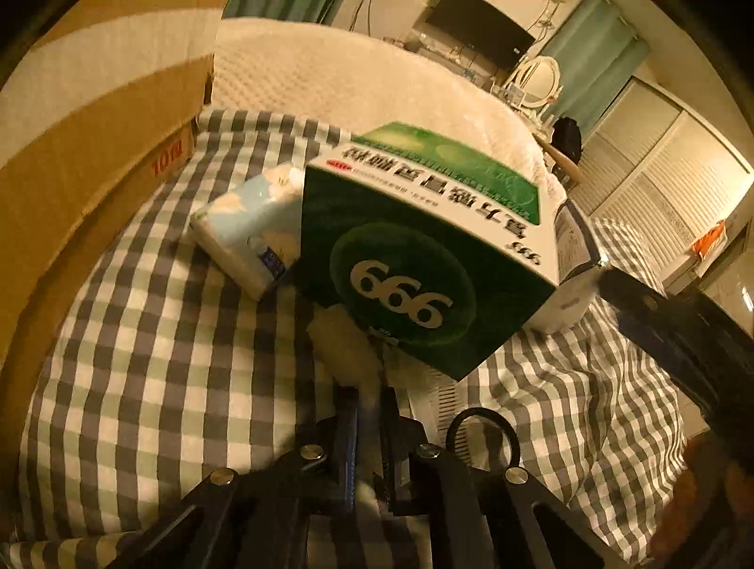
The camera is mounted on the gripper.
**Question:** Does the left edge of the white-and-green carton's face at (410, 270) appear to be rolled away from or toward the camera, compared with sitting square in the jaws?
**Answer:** away from the camera

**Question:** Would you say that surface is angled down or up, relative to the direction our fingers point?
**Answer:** down

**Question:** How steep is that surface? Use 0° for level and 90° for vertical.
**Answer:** 89 degrees

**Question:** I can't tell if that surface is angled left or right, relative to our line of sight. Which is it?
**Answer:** left

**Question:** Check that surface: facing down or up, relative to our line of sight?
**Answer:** down

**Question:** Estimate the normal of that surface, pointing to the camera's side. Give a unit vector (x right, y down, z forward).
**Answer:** (-0.43, 0.57, -0.70)

